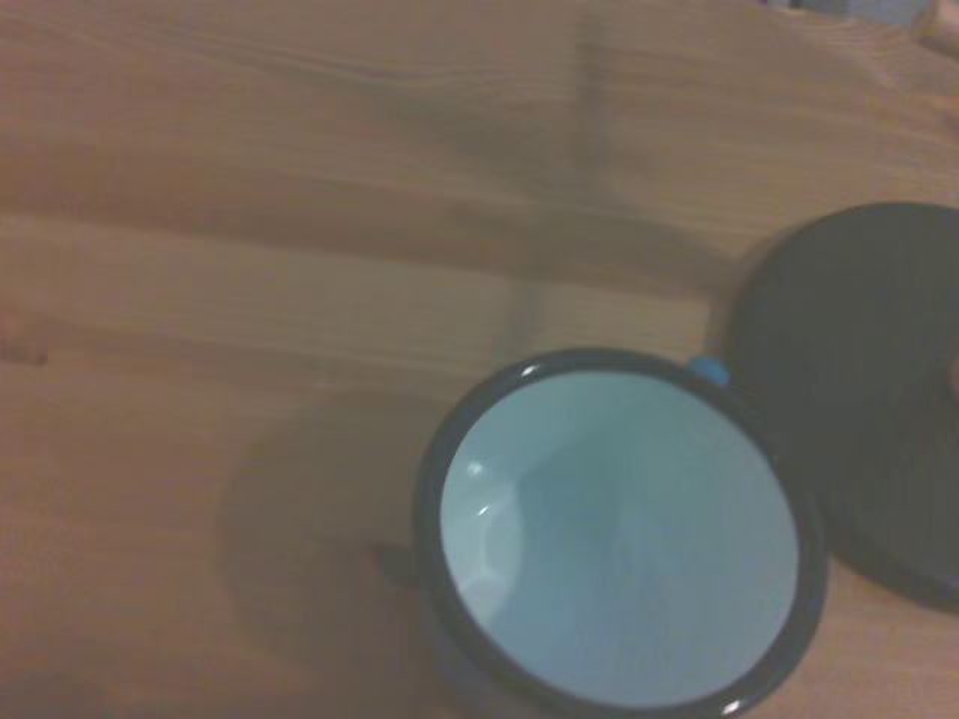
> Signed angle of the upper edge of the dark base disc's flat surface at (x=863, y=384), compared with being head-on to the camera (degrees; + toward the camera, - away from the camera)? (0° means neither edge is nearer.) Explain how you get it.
Normal (right, down, forward): (0.08, -0.48, -0.87)
Result: -30
